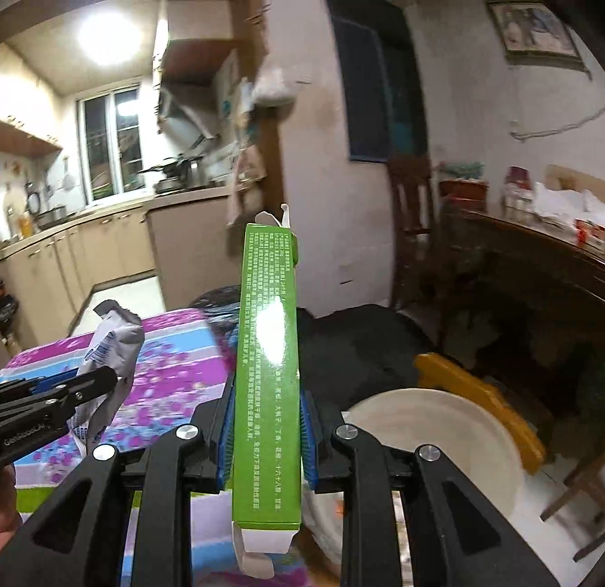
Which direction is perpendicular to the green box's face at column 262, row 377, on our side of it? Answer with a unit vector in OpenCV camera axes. (0.12, -0.54, -0.83)
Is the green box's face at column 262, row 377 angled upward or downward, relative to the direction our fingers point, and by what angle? up by 44 deg
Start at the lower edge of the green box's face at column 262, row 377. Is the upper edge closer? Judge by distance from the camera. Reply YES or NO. NO
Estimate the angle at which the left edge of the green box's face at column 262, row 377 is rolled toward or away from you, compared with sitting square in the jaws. 0 deg
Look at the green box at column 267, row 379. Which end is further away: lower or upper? upper
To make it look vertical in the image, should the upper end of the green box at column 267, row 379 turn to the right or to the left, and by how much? turn it left by 2 deg
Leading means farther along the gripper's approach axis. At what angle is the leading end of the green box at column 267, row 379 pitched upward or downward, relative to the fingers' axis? up by 46 deg
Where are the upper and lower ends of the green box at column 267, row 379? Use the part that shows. column 271, row 224 and column 263, row 531
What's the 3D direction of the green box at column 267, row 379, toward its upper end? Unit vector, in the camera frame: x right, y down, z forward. (-0.04, -0.84, 0.54)
